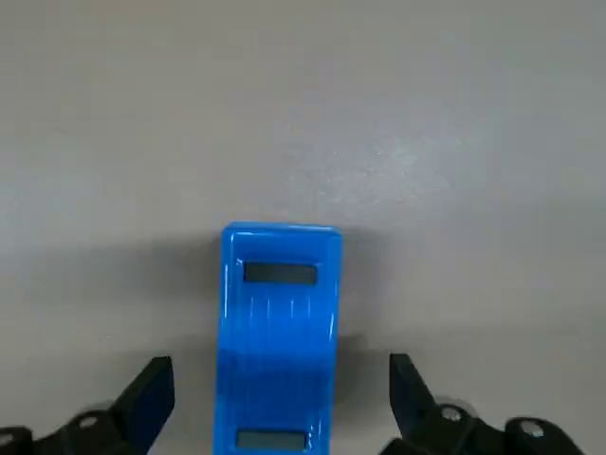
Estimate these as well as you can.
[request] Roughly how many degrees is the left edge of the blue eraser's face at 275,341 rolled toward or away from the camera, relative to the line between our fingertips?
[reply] 1 deg toward.
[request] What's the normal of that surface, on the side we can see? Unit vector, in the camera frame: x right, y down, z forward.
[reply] (0.00, 0.05, -1.00)
